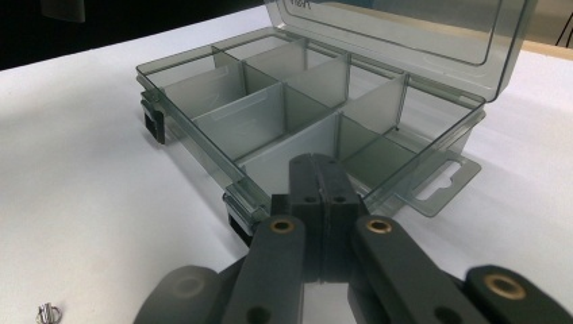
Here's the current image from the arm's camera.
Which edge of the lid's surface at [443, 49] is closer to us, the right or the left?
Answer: Right
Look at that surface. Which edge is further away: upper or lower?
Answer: Lower
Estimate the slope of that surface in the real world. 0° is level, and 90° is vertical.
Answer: 84 degrees
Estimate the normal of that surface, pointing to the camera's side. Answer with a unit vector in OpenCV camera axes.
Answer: (-0.78, 0.52, -0.35)
